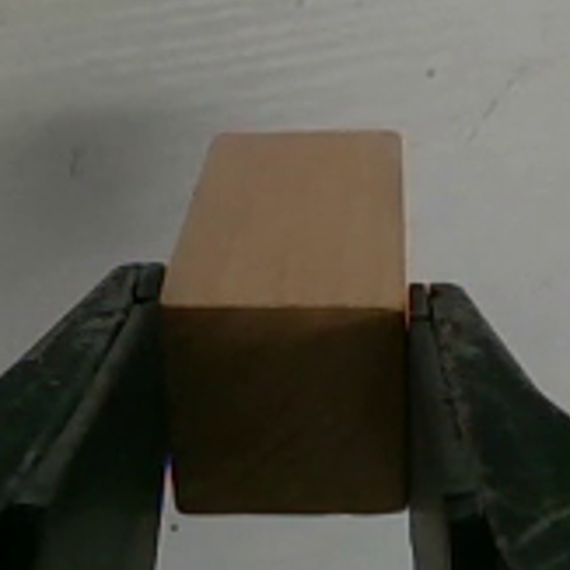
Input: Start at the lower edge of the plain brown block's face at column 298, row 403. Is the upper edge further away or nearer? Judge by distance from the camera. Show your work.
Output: Normal (right, down, forward): x=-0.06, y=0.46, z=-0.89
Result: nearer
